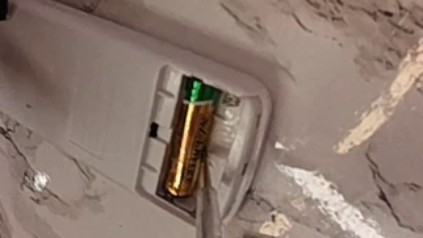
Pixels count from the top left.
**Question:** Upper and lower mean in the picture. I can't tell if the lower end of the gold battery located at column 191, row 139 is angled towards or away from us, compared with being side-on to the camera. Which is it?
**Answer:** away

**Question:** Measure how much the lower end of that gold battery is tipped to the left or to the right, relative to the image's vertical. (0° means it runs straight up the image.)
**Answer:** 13 degrees left

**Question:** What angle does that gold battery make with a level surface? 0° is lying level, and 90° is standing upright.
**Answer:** 0 degrees

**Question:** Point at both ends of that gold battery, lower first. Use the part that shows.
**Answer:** column 178, row 197 and column 204, row 81

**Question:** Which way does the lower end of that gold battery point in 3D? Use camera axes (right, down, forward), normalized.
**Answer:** [-0.22, 0.91, 0.35]

